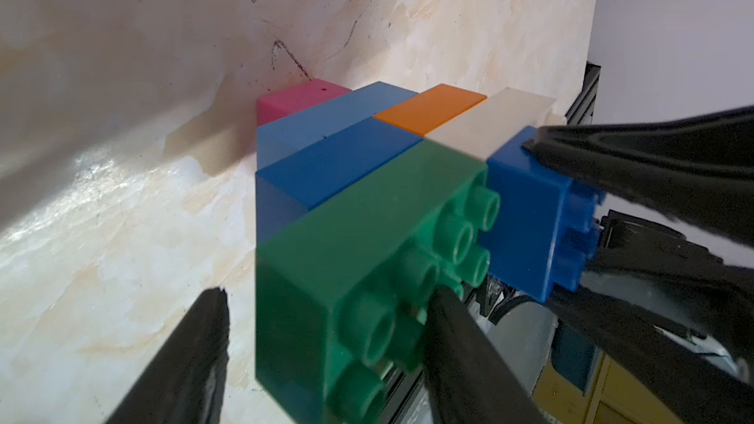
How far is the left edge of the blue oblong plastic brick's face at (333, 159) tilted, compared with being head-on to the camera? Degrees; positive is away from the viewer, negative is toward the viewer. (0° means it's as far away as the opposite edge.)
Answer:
-2
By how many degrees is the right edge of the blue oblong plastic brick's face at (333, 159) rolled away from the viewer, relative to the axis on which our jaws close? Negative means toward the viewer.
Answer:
1
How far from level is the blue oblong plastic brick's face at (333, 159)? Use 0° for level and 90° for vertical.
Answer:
90°.
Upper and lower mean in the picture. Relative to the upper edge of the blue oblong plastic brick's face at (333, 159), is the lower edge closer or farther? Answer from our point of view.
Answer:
Closer.
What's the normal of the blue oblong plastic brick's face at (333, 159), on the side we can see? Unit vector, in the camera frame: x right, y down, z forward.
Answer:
x=0.06, y=-0.82, z=-0.57
